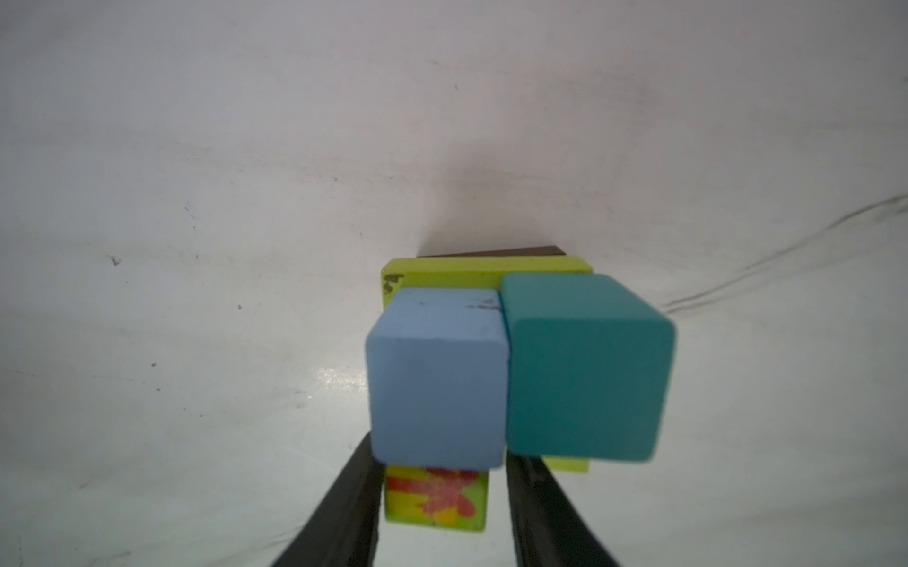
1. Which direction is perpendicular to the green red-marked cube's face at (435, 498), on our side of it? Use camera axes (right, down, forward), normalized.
x=-0.05, y=0.27, z=-0.96
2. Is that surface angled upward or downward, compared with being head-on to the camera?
Down
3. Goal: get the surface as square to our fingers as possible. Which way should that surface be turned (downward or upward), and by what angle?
Turn it 14° down
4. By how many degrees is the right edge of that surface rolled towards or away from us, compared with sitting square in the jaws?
6° towards
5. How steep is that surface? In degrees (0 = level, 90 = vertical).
2°
